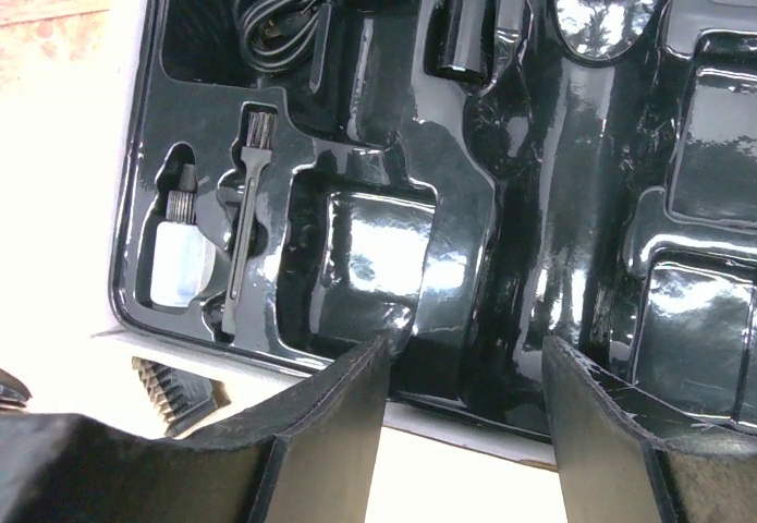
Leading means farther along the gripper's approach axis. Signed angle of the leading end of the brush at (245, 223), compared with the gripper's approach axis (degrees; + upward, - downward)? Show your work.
Ends: upper (263, 111); lower (227, 334)
Axis, lower to upper (right, down, forward): [0.17, -0.98, -0.07]
Fingers: [0.13, -0.72, 0.69]
Result: 47

